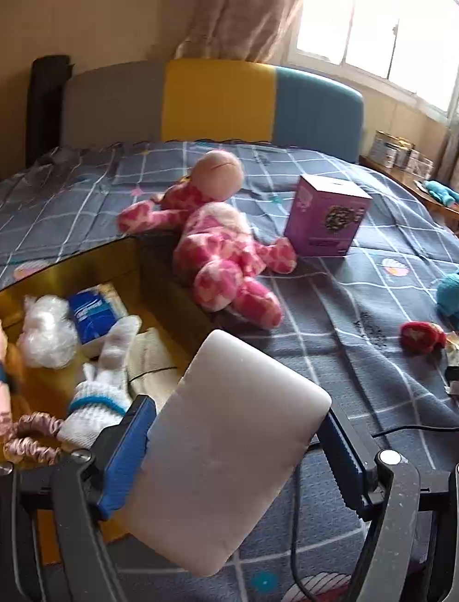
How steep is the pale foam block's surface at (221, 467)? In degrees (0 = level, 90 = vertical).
24°.
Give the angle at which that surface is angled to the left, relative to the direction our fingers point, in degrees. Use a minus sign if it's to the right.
2
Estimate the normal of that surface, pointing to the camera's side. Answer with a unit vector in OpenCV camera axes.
(-0.03, -0.39, -0.92)
